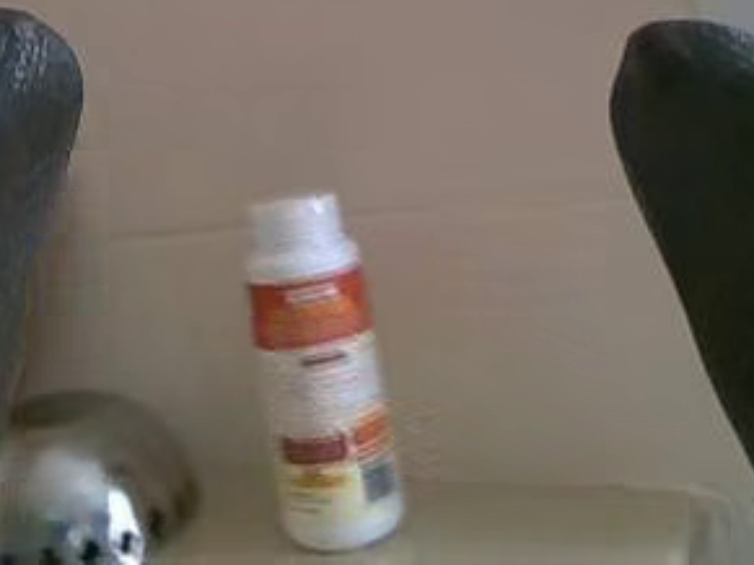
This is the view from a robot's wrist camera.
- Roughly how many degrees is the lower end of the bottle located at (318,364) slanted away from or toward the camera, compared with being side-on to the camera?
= 8° away.
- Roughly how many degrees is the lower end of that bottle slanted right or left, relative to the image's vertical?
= 9° right.
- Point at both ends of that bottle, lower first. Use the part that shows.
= (349,550) and (290,198)
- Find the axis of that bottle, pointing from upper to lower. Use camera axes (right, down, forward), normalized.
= [0.17, 0.98, 0.07]
